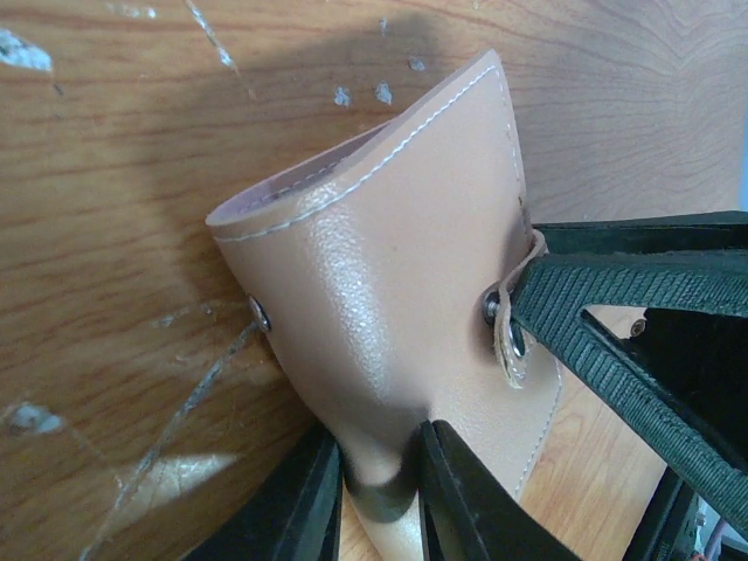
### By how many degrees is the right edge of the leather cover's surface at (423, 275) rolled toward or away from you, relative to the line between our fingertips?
48 degrees away.

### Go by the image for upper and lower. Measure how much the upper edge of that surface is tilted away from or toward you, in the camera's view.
8 degrees toward.

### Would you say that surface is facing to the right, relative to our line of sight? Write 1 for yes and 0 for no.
1

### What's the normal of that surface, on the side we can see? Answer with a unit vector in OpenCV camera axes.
x=0.74, y=0.09, z=-0.67

